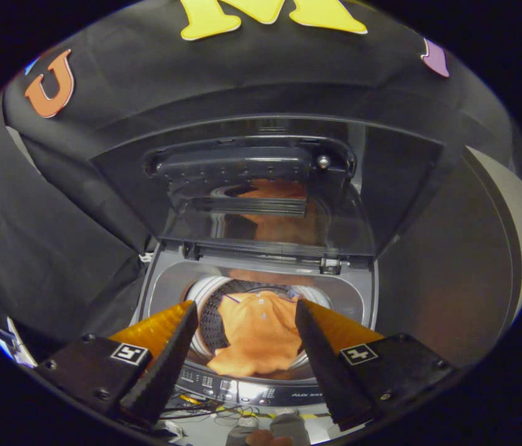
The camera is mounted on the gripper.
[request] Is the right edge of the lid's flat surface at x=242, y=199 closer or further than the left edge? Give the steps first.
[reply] Normal (right, down, forward): x=-0.13, y=0.79, z=-0.59
Result: closer
